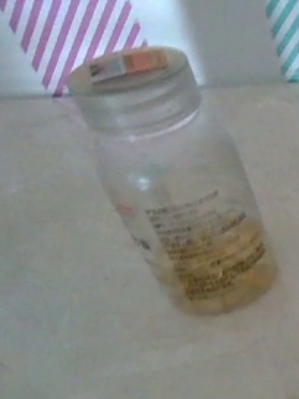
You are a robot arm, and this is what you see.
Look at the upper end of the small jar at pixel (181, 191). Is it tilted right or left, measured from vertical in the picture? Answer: left
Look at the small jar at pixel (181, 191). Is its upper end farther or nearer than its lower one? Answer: nearer
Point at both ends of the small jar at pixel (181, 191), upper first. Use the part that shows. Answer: (121, 51) and (232, 309)
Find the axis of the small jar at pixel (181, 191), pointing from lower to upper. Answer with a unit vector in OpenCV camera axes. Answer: (-0.34, -0.87, -0.35)
